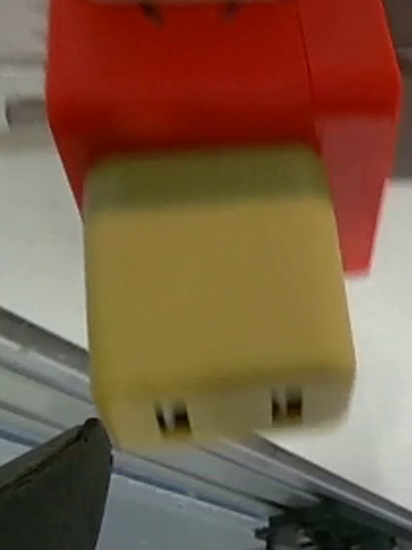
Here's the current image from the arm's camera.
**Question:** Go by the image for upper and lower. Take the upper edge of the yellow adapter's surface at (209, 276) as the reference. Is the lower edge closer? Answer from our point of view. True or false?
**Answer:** true

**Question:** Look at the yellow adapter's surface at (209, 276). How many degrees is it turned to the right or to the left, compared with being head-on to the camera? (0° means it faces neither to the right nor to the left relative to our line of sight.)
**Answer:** left by 4 degrees

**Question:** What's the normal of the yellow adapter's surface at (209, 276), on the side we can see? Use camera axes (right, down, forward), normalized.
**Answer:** x=-0.07, y=-0.49, z=-0.87

